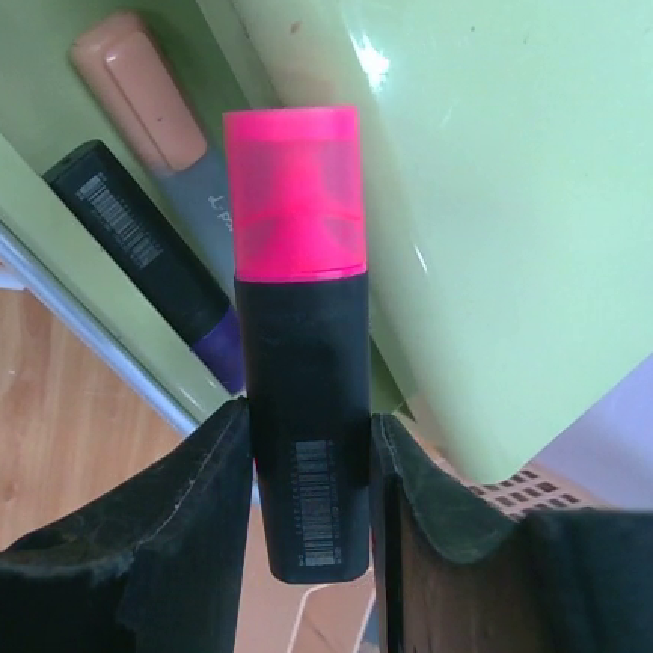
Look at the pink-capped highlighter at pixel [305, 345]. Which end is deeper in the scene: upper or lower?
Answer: Lower
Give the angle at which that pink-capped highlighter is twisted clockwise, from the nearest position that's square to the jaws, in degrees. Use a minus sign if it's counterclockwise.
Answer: -2
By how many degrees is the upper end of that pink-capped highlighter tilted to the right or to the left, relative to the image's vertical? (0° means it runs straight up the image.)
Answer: 4 degrees left
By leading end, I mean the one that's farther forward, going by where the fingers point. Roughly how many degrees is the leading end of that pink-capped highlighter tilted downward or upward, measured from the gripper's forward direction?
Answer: 59 degrees up
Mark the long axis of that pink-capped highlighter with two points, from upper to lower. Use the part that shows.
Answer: [290, 108] and [322, 582]
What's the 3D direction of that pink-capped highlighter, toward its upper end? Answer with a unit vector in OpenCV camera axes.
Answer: (-0.05, -0.95, -0.31)
